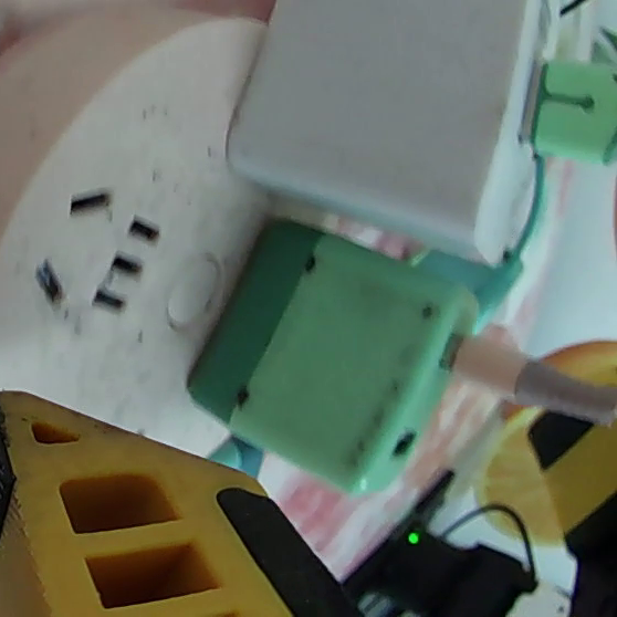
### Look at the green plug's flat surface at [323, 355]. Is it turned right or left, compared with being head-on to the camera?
Left

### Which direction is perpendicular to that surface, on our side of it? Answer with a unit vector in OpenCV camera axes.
[-0.37, -0.16, -0.91]

